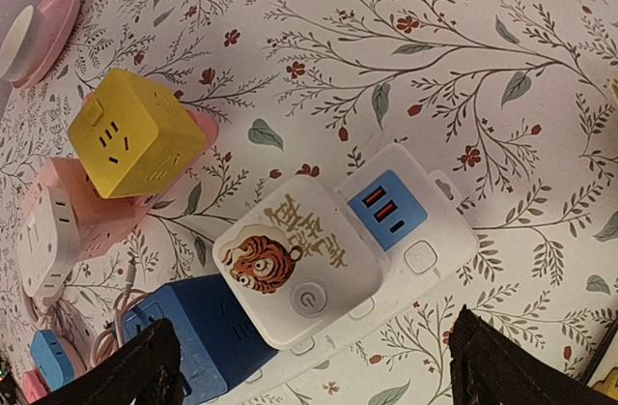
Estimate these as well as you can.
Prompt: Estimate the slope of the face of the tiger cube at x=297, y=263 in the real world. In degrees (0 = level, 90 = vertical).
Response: 2 deg.

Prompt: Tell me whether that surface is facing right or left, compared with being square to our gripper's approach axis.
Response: Left.

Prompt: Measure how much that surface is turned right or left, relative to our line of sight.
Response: 18 deg left.

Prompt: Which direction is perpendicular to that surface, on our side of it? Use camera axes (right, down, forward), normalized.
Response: (-0.28, -0.11, -0.95)

